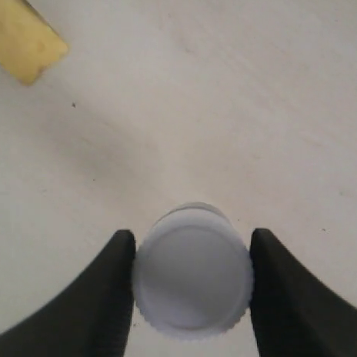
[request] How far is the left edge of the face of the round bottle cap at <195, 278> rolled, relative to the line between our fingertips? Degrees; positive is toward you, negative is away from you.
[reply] -1
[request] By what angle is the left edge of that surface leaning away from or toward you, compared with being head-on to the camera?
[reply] 0 degrees.
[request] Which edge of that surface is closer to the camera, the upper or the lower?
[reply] The upper edge.
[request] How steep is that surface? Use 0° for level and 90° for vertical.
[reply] 9 degrees.
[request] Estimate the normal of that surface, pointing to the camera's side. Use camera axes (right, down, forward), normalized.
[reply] x=-0.04, y=0.14, z=-0.99
